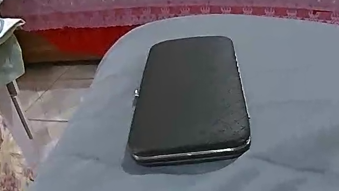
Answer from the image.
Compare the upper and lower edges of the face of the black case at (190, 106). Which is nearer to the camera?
the lower edge

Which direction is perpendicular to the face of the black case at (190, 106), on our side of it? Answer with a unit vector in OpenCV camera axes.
(-0.15, -0.81, -0.57)

